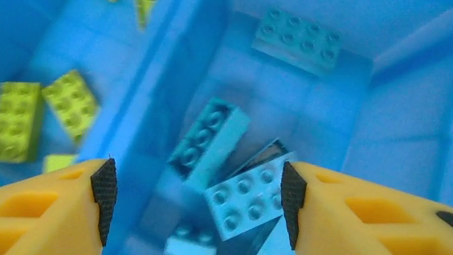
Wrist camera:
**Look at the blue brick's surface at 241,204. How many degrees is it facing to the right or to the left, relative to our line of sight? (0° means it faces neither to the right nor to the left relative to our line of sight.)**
2° right

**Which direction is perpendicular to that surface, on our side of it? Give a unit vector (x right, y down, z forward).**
x=0.00, y=-0.09, z=-1.00

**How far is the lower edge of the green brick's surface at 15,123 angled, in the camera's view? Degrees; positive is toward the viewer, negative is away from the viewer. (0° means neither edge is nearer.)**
8

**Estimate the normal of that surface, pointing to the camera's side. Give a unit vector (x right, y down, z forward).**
x=0.05, y=-0.08, z=-1.00

